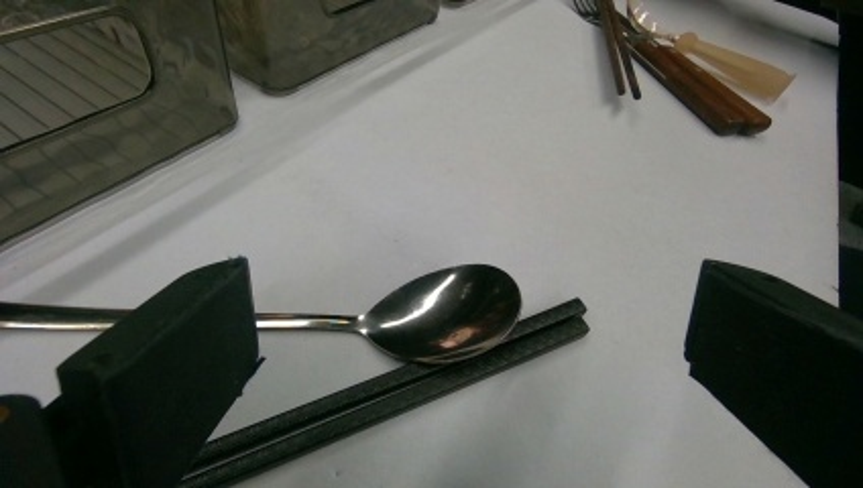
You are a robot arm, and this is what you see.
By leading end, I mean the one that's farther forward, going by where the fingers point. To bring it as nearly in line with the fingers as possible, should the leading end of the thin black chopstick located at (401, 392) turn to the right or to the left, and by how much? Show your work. Ends: right (589, 319); left (180, 476)
Axis, left to right (right, down, forward): (0.90, -0.24, 0.35)
Fingers: (0.00, -0.30, 0.95)
Result: turn it 66° left
